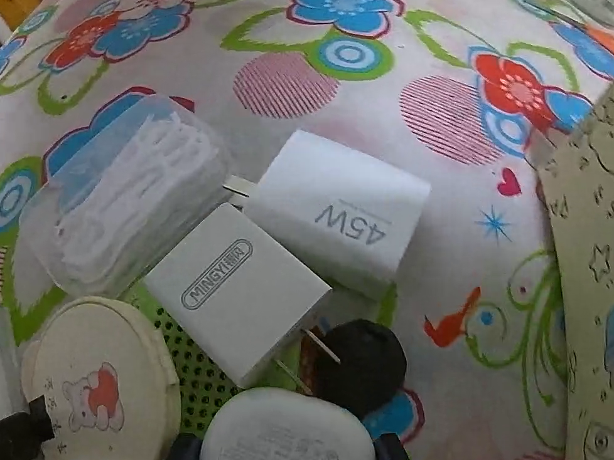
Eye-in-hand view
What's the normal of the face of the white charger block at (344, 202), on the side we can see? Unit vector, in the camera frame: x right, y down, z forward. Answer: x=-0.01, y=-0.44, z=-0.90
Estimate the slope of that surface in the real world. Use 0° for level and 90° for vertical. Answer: 1 degree
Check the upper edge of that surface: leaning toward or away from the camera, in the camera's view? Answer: away from the camera
